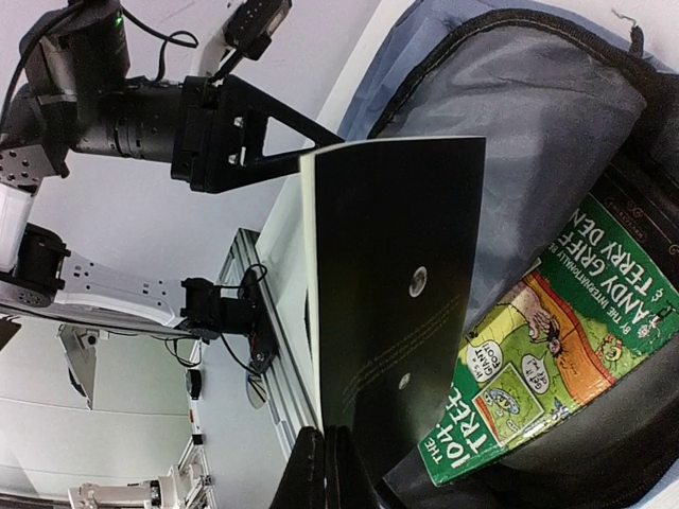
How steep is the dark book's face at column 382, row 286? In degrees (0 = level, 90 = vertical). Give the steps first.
Normal (right, down, forward): (0.74, 0.25, -0.62)
Up: (-0.84, -0.19, -0.51)
Result: 69°
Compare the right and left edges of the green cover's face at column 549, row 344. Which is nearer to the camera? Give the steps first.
Normal (right, down, forward): (-0.84, -0.18, -0.51)
Result: The right edge
